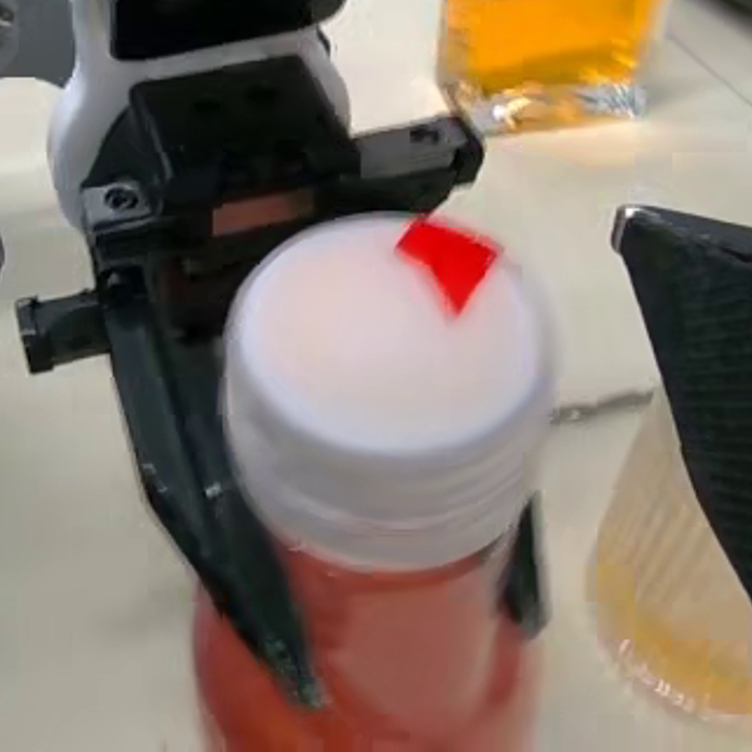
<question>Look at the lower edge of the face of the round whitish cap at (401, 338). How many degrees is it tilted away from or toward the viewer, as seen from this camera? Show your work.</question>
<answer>Normal (right, down, forward): [0.05, -0.49, -0.87]
Result: toward by 31°</answer>
